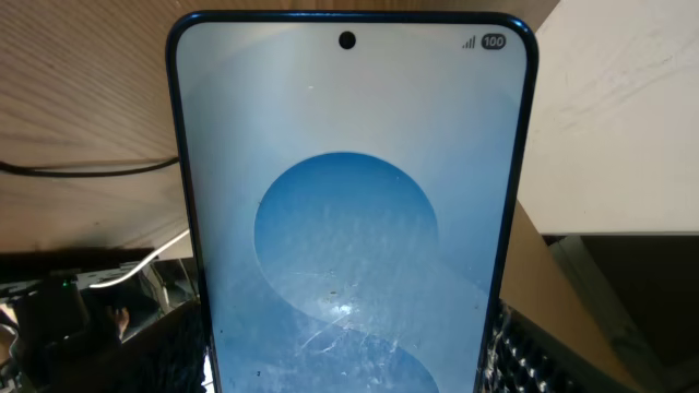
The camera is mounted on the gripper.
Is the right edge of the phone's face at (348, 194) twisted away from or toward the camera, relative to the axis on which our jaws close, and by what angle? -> 1 deg toward.
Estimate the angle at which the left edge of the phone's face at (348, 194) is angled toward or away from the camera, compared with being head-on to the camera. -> 1 deg away.
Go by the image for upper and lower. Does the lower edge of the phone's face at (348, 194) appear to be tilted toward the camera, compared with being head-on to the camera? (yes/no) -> No.
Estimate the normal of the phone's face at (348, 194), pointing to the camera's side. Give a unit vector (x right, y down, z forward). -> (-0.02, 0.30, -0.95)
